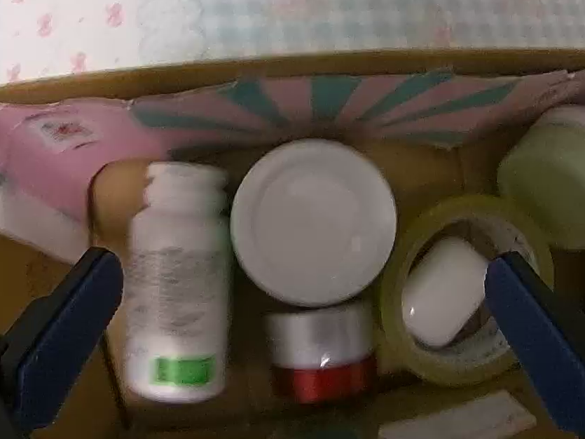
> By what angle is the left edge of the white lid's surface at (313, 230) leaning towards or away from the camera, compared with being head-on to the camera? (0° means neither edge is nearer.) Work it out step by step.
Normal (right, down, forward): x=0.02, y=0.07, z=-1.00
Result: Towards by 4 deg.
